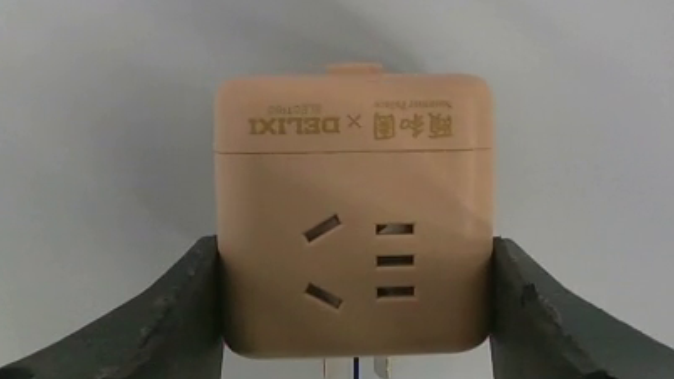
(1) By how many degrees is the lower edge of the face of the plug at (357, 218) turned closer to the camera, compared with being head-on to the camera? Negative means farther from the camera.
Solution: -8
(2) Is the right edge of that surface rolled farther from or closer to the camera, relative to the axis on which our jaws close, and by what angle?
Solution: farther from the camera by 3°
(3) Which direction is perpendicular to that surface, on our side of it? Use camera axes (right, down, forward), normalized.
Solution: (-0.01, 0.09, -1.00)
